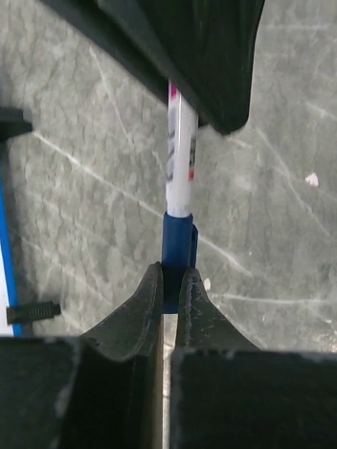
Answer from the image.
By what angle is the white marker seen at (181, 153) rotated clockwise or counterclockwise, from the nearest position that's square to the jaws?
CW by 4 degrees

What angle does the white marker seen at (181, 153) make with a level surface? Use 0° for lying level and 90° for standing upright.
27 degrees

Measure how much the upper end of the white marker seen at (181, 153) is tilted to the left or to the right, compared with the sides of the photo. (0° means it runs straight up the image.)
Right by 3 degrees

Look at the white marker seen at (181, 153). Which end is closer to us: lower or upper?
Upper

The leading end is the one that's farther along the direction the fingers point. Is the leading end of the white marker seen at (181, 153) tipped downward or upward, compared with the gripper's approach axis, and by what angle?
Up by 62 degrees

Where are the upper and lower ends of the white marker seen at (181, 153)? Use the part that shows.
(184, 85) and (177, 217)

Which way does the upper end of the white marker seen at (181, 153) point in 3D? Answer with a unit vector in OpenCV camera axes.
(0.04, -0.93, -0.36)

